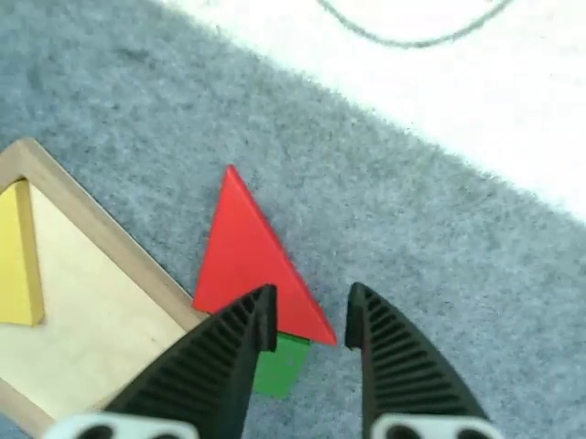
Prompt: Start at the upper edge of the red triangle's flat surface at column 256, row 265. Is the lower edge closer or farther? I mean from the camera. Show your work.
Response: Normal (right, down, forward): x=-0.07, y=0.36, z=-0.93
Result: Farther.

